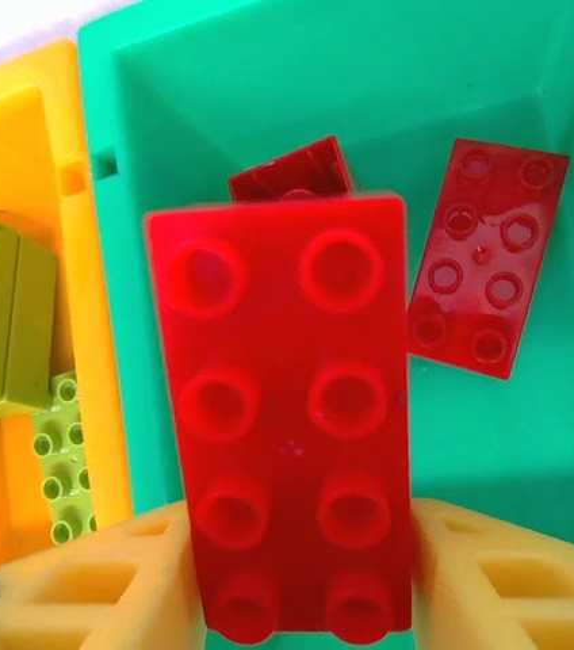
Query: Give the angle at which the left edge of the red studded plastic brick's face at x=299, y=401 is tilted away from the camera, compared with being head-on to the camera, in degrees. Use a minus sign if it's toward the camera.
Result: 3
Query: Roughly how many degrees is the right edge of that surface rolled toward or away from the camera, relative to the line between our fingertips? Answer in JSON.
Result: {"direction": "toward", "degrees": 2}
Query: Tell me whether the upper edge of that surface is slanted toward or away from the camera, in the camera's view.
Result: toward
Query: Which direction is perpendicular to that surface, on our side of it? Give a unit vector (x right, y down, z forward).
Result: (-0.07, 0.27, -0.96)
